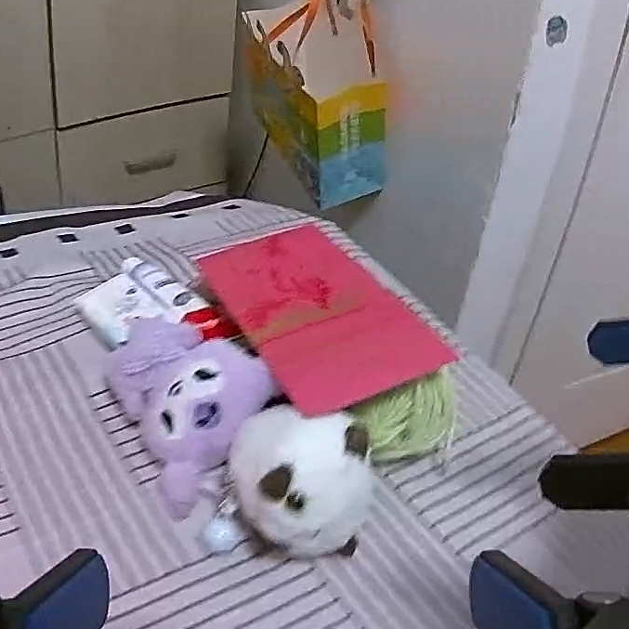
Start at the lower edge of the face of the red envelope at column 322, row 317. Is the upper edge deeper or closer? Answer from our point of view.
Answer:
deeper
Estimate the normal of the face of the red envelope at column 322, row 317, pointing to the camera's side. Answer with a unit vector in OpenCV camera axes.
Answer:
[-0.08, -0.81, -0.58]
